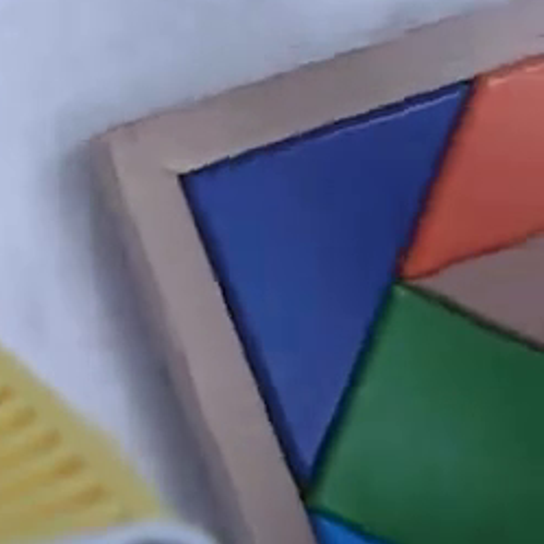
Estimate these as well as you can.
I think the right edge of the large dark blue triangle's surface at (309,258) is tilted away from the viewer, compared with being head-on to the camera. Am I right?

yes

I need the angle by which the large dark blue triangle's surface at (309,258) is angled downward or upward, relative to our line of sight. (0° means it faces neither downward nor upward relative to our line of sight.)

up by 2°

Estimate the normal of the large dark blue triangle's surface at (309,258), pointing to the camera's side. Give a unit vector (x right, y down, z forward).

(0.37, -0.02, -0.93)

